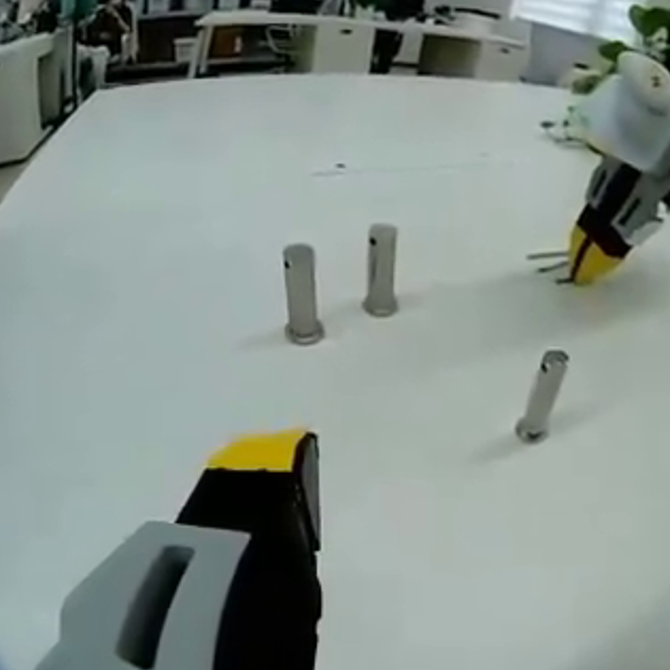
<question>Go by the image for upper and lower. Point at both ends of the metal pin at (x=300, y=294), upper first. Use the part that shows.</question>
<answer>(x=298, y=245) and (x=305, y=344)</answer>
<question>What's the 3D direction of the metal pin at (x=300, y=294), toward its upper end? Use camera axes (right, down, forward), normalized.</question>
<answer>x=-0.02, y=-0.74, z=-0.67</answer>
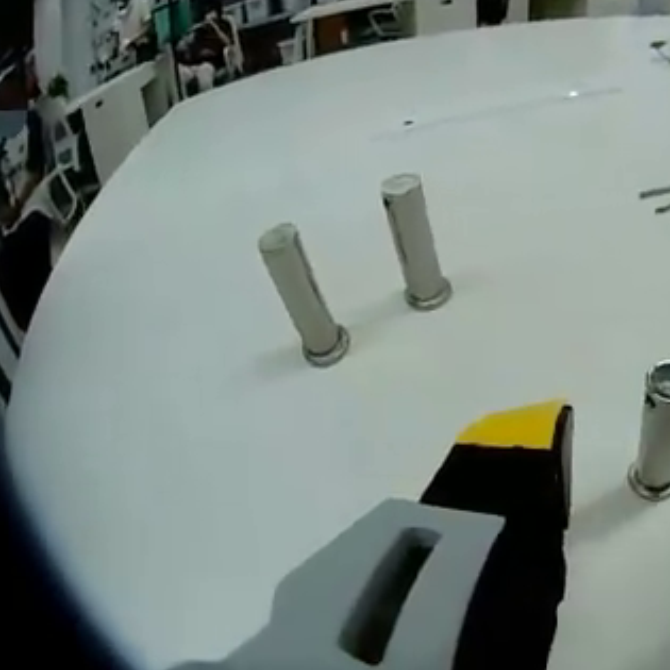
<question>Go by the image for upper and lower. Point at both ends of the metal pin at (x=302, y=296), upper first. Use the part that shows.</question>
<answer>(x=273, y=228) and (x=336, y=362)</answer>
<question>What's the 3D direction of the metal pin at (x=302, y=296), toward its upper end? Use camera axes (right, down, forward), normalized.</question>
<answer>x=-0.36, y=-0.69, z=-0.63</answer>
